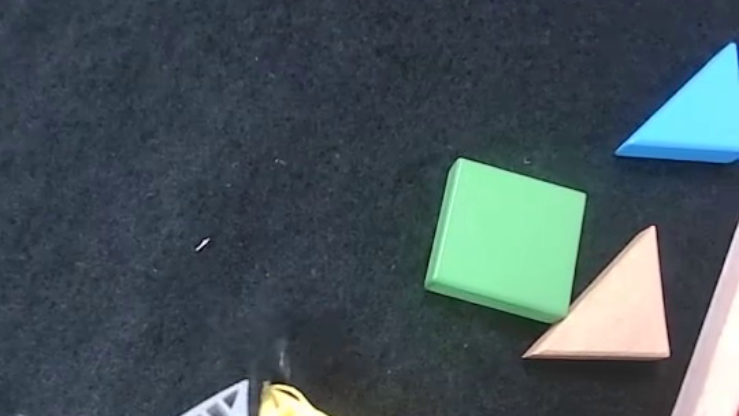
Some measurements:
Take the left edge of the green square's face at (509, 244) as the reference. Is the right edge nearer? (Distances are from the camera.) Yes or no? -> no
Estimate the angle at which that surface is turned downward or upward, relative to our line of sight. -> up by 19°
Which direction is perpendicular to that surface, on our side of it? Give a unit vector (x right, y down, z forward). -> [0.18, -0.36, -0.92]
